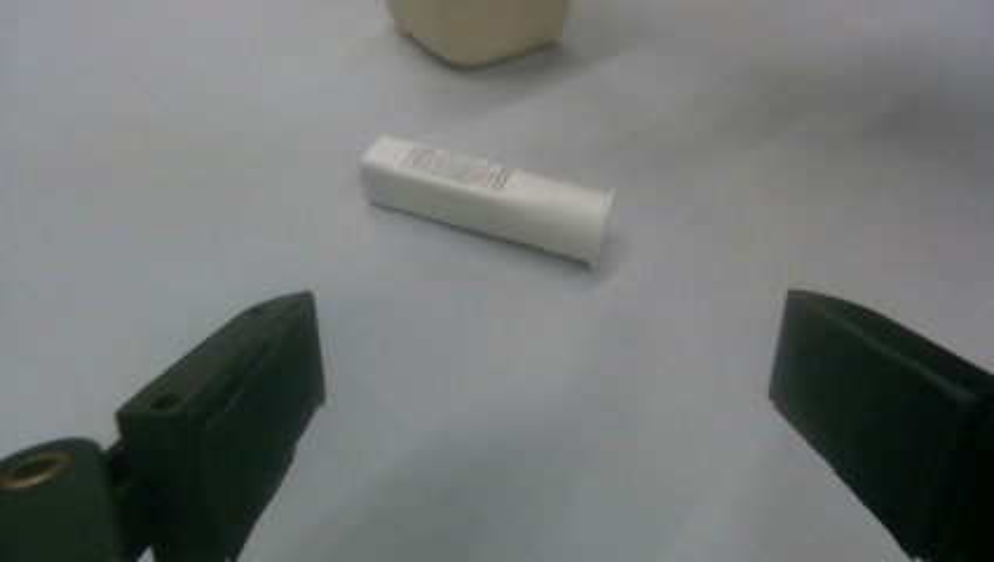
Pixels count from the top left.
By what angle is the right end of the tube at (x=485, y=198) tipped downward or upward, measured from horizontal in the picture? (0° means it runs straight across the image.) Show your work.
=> Ends: right (x=606, y=234); left (x=359, y=162)
Result: downward by 16°
